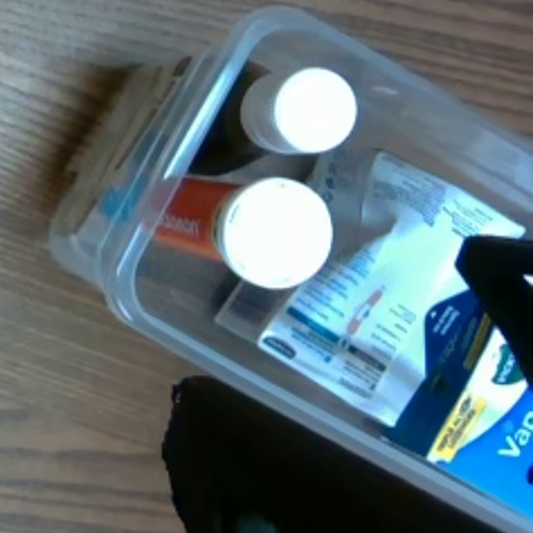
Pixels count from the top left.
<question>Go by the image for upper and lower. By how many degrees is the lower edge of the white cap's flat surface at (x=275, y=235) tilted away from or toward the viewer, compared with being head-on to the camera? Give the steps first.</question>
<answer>Normal (right, down, forward): [0.44, 0.13, -0.89]
Result: 6° away</answer>
